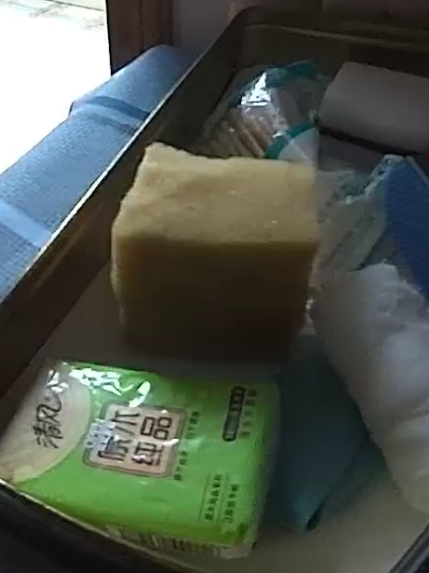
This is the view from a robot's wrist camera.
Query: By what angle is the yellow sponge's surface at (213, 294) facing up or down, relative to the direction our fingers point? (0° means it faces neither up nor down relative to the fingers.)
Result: Down by 4°
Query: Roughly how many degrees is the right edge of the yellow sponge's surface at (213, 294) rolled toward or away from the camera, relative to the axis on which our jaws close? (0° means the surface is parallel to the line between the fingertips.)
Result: Toward by 6°
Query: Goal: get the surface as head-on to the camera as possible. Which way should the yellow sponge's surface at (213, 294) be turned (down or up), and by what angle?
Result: Turn it up by 49°
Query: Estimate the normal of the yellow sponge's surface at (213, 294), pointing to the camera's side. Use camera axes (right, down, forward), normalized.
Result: x=0.01, y=0.74, z=-0.67
